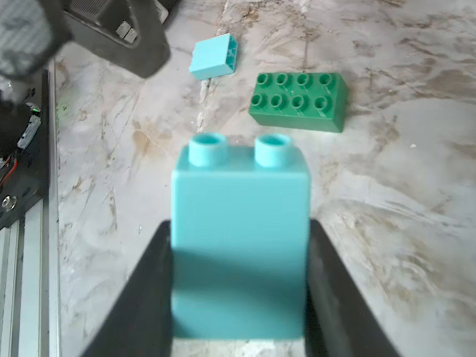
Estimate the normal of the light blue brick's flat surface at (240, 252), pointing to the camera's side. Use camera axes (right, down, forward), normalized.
[-0.01, 0.42, -0.91]
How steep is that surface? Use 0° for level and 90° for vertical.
53 degrees
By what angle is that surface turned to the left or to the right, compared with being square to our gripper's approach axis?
0 degrees
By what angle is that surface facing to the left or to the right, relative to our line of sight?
left by 1 degree
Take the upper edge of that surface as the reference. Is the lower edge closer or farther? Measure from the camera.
farther
